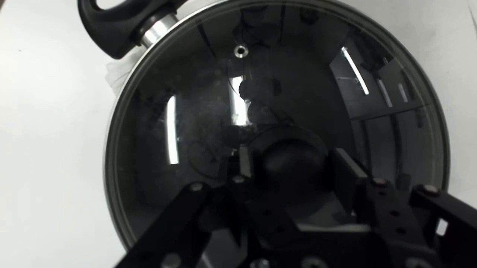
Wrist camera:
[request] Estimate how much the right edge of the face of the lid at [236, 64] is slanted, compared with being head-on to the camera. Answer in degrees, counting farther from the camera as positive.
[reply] 2
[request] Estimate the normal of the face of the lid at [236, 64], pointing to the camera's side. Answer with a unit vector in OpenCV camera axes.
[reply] x=0.04, y=0.11, z=-0.99
